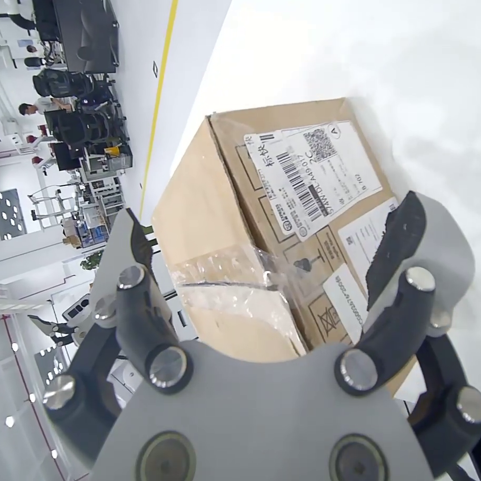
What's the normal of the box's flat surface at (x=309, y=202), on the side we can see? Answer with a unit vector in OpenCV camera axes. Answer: [0.35, -0.12, -0.93]
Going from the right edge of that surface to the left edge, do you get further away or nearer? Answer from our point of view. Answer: nearer
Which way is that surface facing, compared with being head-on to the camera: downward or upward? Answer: up
